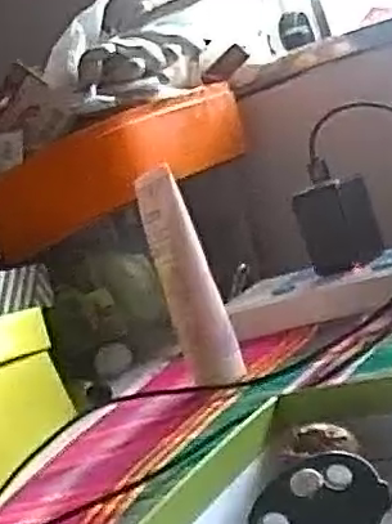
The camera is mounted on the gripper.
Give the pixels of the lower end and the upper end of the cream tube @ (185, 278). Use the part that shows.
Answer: (224, 387) and (149, 169)
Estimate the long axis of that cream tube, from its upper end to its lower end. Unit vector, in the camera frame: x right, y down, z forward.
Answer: [0.35, 0.94, 0.04]
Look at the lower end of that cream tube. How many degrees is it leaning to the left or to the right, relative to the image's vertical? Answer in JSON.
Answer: {"direction": "right", "degrees": 19}
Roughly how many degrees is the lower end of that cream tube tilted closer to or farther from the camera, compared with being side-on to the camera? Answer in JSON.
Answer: {"direction": "farther", "degrees": 3}
